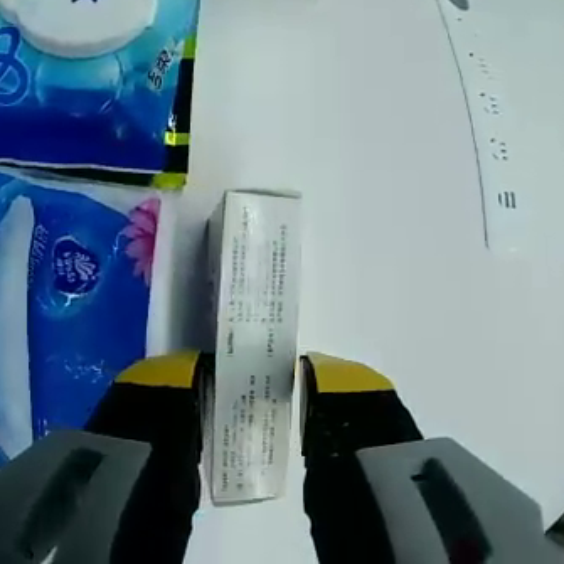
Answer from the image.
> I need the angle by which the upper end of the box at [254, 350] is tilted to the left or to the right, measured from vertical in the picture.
3 deg to the right
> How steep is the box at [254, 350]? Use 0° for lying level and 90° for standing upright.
5 deg
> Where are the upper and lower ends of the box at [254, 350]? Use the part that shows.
[262, 191] and [245, 506]
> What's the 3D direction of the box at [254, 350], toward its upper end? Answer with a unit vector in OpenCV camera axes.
[0.03, -1.00, 0.08]
